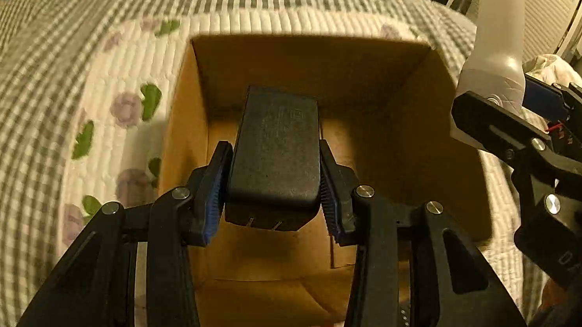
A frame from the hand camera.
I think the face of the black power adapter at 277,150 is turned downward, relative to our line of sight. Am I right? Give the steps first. Normal (right, down, forward): x=0.21, y=-0.46, z=-0.86
Result: No.
